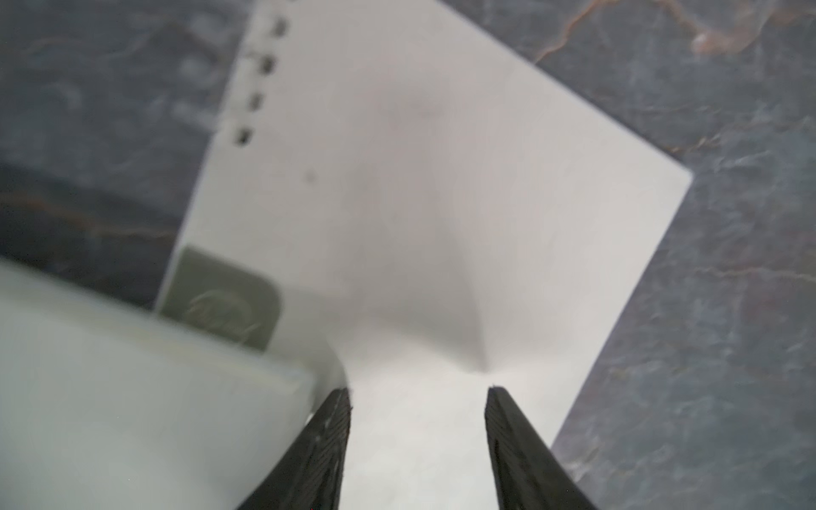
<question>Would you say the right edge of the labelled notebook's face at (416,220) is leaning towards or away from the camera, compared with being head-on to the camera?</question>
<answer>Away from the camera.</answer>
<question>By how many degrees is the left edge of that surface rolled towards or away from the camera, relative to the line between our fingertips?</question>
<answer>9° towards the camera.</answer>
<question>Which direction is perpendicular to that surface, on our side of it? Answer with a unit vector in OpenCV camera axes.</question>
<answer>(0.13, 0.21, -0.97)</answer>
